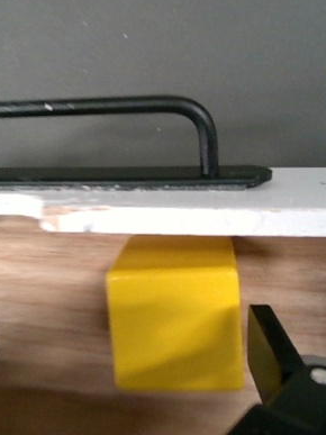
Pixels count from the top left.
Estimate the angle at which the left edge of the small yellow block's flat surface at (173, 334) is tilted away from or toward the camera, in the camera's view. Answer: 4° away
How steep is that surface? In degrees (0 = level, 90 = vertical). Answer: 1°
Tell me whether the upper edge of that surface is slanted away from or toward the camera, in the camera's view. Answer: toward
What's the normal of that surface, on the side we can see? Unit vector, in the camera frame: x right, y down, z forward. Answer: [-0.08, 0.27, -0.96]
